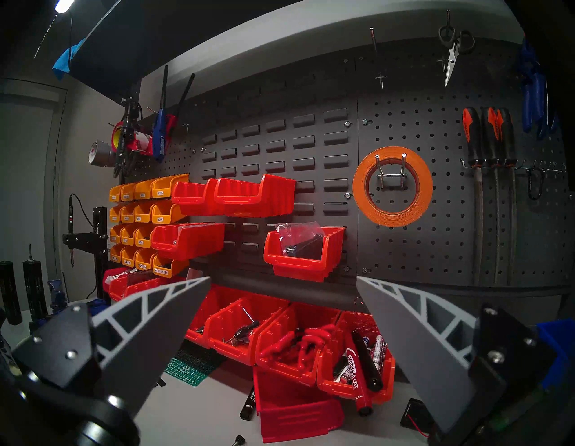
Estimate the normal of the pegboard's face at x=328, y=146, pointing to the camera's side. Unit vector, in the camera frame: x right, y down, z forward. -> (-0.43, 0.03, -0.90)
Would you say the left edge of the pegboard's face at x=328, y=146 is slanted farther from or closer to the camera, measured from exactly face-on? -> farther from the camera
